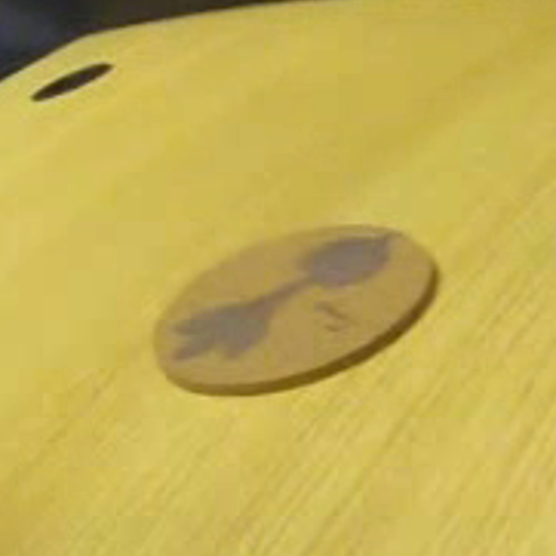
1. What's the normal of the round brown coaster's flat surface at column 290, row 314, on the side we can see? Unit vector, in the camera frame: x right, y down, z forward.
x=-0.31, y=-0.80, z=-0.52
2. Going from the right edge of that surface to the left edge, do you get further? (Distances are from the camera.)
Yes
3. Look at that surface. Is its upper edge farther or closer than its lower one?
Farther
